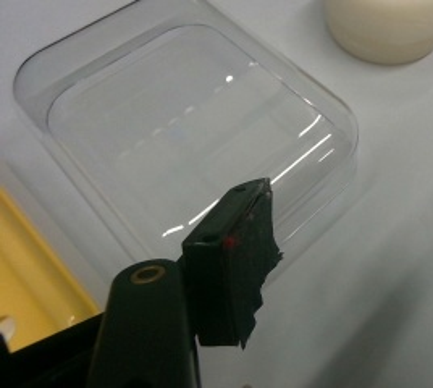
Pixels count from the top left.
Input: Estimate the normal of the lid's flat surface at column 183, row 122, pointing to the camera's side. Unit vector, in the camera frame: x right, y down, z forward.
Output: (-0.30, -0.42, -0.86)
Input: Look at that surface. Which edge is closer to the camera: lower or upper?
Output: lower
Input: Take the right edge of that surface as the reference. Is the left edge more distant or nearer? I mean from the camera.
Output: more distant
